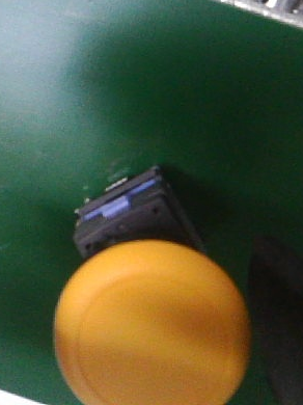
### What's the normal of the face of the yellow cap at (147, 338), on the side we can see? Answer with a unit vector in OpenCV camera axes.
(0.01, 0.16, -0.99)

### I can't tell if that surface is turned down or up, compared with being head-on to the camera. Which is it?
down

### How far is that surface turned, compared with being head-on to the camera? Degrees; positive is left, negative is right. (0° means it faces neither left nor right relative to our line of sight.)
0

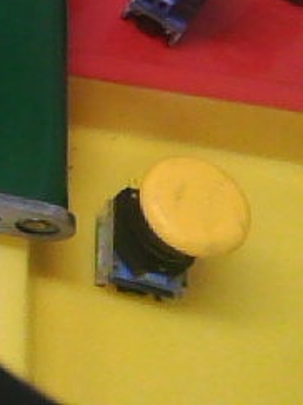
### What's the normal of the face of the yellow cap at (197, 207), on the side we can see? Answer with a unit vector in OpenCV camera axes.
(0.33, -0.33, -0.88)

